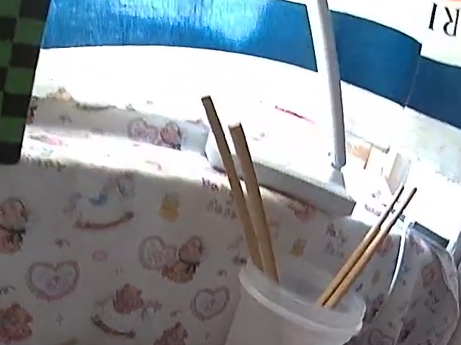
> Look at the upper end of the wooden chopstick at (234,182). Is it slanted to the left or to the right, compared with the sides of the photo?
Left
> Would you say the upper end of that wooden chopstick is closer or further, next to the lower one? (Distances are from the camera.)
Closer
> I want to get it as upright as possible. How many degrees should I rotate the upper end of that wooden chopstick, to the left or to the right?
Turn it right by 33 degrees
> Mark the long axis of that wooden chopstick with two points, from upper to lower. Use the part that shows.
(205,95) and (259,271)
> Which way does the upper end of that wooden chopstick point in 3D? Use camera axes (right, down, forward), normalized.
x=-0.27, y=-0.94, z=-0.20
